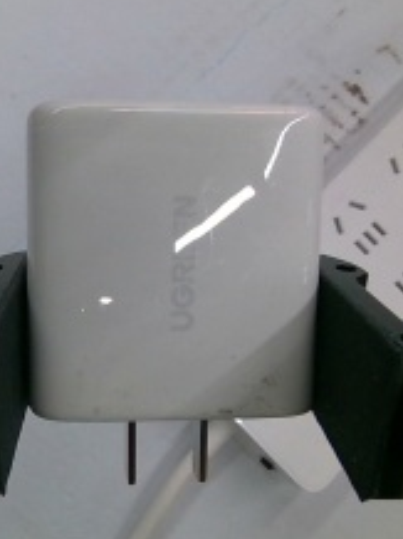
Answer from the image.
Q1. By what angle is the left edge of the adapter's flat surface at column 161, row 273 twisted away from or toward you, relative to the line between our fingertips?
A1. Toward by 3°

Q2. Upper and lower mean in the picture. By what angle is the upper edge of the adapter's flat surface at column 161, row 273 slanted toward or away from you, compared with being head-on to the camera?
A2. Toward by 6°

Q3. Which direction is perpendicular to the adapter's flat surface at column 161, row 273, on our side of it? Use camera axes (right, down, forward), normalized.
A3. (0.21, 0.09, -0.97)

